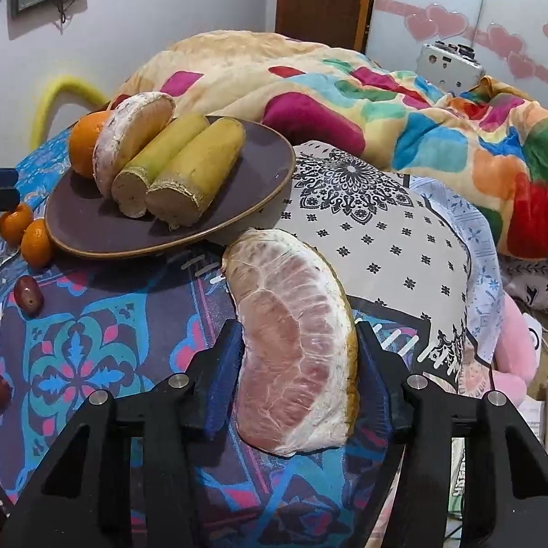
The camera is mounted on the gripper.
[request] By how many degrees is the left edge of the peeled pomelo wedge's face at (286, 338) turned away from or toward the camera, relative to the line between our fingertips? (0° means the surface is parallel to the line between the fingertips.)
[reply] 17° away from the camera
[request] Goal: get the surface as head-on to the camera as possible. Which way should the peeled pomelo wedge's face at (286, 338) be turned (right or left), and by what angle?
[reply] turn it 19° right
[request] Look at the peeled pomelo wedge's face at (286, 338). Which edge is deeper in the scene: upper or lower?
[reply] the upper edge
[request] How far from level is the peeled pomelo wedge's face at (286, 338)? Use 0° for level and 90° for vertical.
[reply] 22°
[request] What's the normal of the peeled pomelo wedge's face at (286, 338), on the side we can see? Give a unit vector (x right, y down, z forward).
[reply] x=-0.36, y=-0.48, z=-0.80
